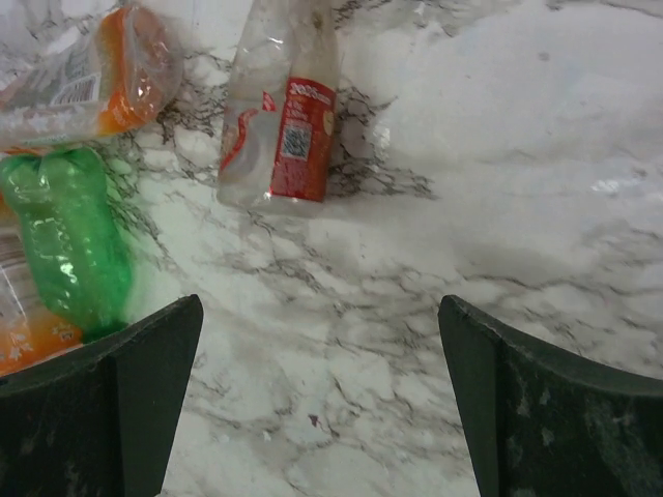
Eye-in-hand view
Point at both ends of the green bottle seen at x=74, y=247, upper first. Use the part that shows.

x=43, y=151 and x=103, y=337

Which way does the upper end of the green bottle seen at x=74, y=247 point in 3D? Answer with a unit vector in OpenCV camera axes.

[-0.09, -0.94, -0.34]

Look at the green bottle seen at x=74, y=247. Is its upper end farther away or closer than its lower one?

Closer

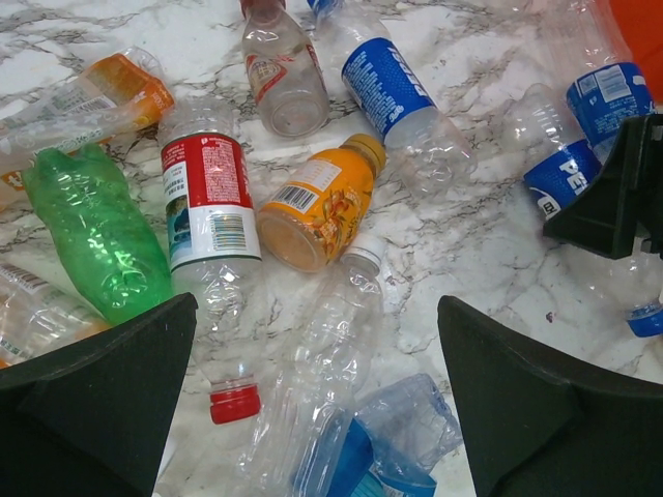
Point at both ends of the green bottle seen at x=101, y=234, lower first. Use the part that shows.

x=141, y=313 and x=56, y=147

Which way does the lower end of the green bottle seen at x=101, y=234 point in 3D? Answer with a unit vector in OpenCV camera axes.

[0.47, 0.88, -0.04]

